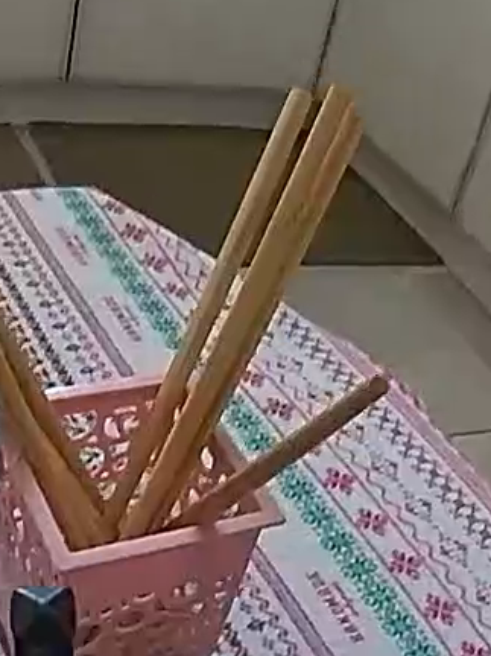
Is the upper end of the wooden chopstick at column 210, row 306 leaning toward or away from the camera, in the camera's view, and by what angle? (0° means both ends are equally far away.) 0 degrees.
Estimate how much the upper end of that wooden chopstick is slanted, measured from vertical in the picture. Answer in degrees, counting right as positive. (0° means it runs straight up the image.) 25
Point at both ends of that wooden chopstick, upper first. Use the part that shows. column 309, row 91 and column 108, row 520
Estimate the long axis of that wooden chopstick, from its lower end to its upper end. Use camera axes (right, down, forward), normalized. x=0.43, y=-0.90, z=0.00
